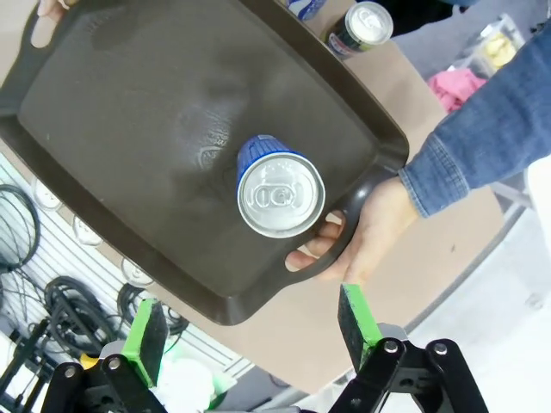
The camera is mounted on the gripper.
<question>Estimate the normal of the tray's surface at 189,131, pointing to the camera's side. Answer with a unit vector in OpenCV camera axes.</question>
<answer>(0.10, 0.36, -0.93)</answer>
